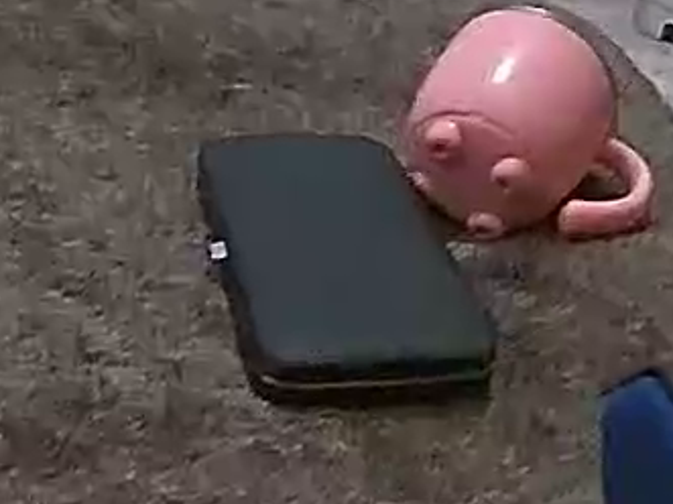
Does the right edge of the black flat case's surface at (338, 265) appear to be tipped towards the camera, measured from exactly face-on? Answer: No.
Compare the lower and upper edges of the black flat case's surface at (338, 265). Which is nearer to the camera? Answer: Lower.
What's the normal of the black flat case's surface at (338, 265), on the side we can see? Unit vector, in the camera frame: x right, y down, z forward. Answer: x=0.11, y=-0.84, z=-0.53
